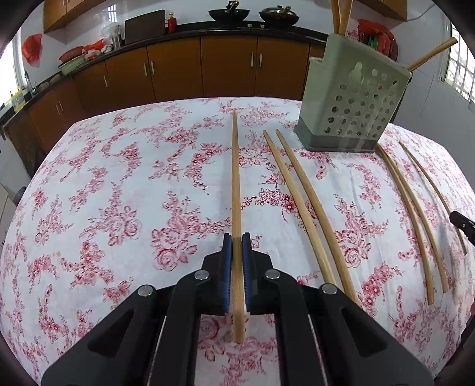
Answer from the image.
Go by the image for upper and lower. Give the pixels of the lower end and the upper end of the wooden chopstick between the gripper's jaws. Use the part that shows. 238,343 and 234,110
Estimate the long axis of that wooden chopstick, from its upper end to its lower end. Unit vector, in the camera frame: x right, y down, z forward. [0.02, 0.77, -0.64]
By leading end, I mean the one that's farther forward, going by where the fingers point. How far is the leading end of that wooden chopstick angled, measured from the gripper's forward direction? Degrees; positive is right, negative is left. -1
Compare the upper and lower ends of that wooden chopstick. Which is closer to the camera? the lower end
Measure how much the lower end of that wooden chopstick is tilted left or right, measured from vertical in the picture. 1° right
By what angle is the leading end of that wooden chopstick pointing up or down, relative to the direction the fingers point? 35° up
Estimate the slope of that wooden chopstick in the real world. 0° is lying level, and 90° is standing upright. 2°
